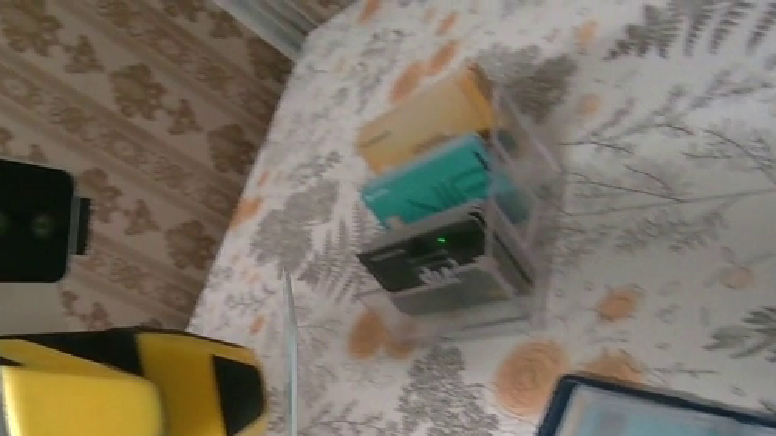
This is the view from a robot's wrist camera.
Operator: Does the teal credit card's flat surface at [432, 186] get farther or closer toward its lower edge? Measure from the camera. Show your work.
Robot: Normal (right, down, forward): (-0.48, 0.55, -0.68)
Result: Farther.
